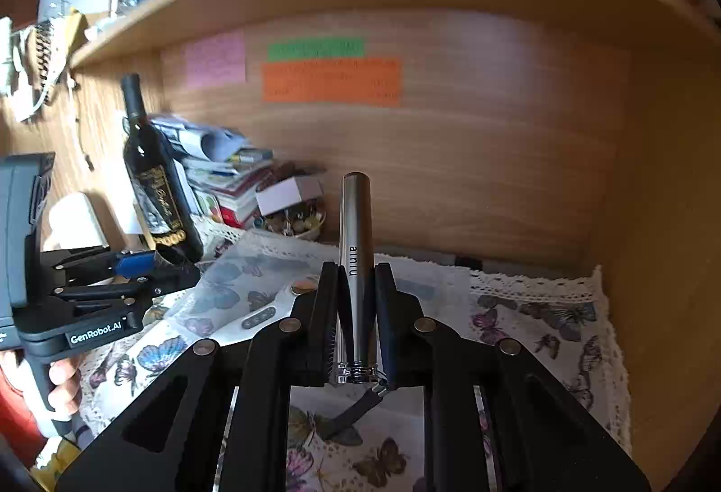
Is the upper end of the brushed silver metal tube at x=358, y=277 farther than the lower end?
yes

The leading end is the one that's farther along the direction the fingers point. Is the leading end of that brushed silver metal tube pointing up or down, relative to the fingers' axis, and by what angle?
up by 40°

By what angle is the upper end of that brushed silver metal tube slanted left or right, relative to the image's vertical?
left by 3°

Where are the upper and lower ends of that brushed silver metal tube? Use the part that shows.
x=353, y=172 and x=363, y=382

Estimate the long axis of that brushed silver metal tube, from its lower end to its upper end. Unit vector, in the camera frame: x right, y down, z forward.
x=-0.05, y=-0.89, z=0.45

